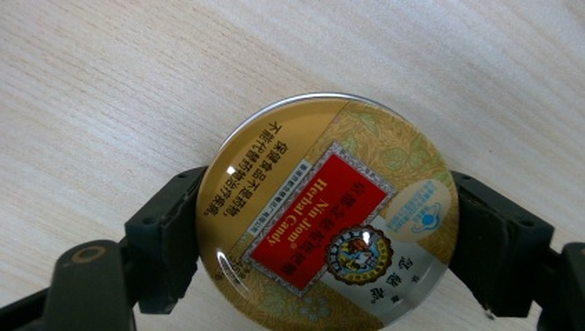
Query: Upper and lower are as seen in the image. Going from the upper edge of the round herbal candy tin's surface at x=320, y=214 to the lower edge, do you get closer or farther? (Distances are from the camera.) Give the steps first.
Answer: Normal (right, down, forward): [0.00, 0.21, -0.98]
Result: farther
